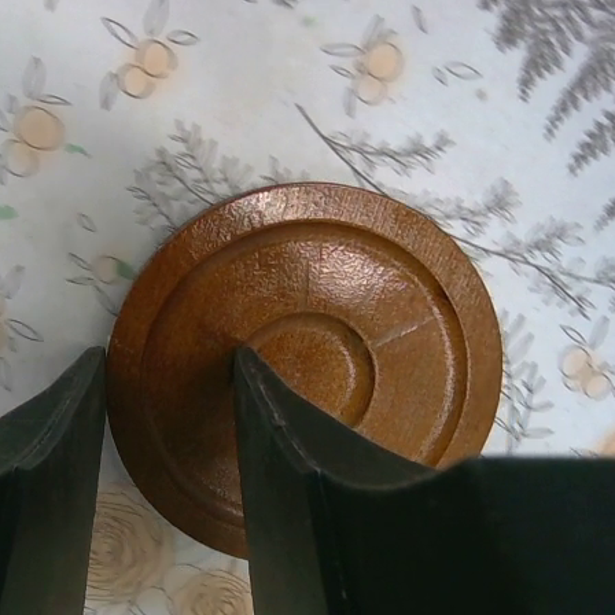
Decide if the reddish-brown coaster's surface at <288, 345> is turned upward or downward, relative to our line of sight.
Downward

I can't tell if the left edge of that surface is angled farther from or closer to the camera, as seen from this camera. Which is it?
Closer to the camera

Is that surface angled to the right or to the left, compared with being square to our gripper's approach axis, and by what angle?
To the left by 1 deg

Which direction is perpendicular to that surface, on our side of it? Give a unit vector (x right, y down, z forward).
(0.21, 0.19, -0.96)

